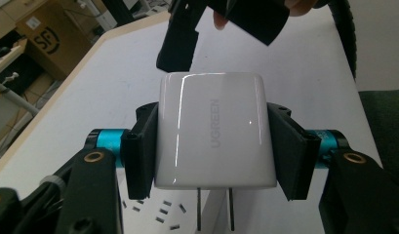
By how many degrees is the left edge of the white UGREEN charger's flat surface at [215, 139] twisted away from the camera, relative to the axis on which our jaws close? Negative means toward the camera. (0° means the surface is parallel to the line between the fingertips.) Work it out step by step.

Normal (right, down, forward): (0.00, -0.30, -0.95)
Line between the fingertips: (1.00, 0.00, 0.03)
Result: 2

